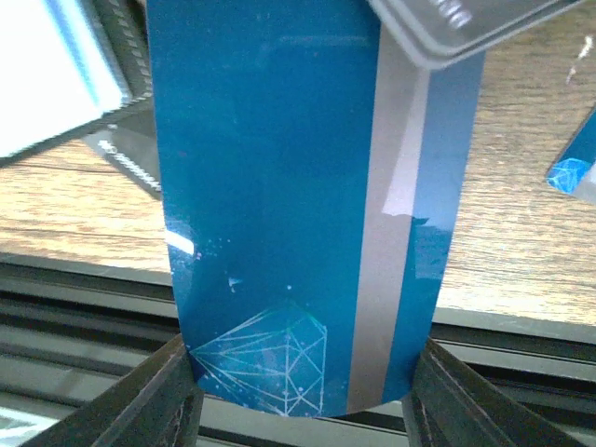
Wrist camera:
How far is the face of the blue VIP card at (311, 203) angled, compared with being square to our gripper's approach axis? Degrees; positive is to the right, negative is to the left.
1
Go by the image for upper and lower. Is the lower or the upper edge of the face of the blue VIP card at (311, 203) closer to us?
upper
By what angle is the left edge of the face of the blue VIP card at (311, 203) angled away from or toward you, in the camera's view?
toward by 2 degrees
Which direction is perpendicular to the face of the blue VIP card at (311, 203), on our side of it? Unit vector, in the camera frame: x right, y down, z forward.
x=0.00, y=0.37, z=-0.93
